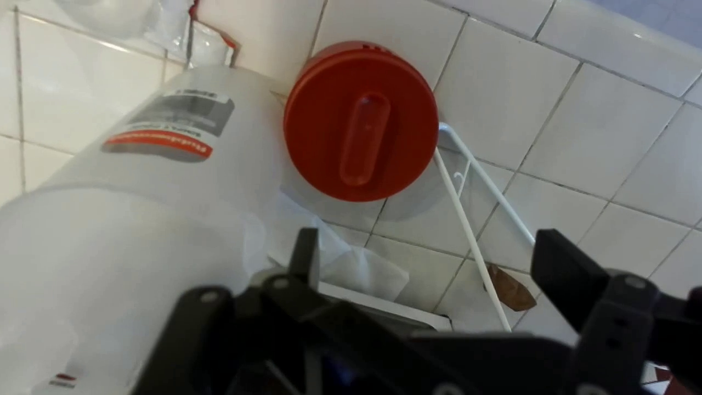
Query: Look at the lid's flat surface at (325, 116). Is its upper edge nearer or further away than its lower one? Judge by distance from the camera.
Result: nearer
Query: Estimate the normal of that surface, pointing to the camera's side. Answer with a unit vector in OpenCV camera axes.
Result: [0.03, 0.52, -0.86]
